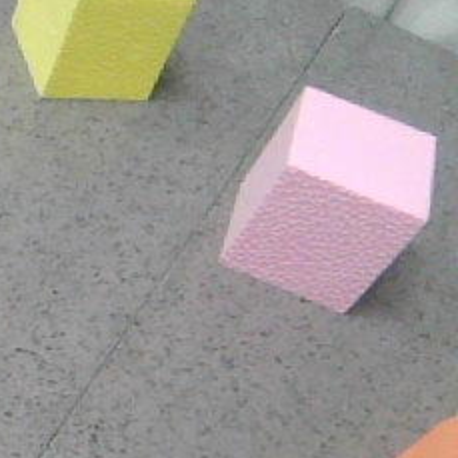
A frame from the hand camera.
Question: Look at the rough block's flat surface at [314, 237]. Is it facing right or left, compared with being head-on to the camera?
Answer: Left

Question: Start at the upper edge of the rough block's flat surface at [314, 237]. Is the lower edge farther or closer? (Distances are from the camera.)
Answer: Farther

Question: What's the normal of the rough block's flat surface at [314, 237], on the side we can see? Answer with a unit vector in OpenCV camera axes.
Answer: (-0.17, 0.58, -0.80)

